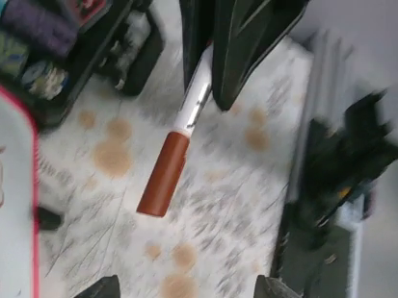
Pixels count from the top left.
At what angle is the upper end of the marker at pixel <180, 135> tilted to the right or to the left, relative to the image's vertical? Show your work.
Ends: upper <214, 48>; lower <150, 217>
Result: Right by 21 degrees.
